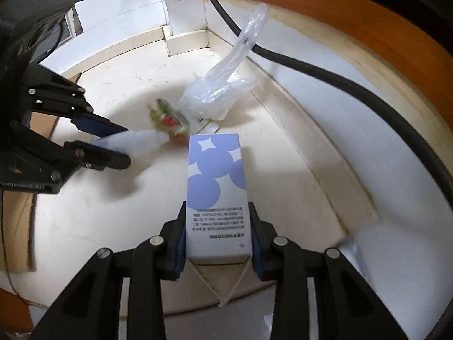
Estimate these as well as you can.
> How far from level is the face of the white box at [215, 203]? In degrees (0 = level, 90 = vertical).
3 degrees
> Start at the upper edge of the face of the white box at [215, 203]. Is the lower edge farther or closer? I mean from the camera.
closer
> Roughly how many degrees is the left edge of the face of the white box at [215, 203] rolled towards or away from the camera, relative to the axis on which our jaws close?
1 degree away
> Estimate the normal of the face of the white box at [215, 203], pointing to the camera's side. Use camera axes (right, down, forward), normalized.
(0.02, -0.51, -0.86)
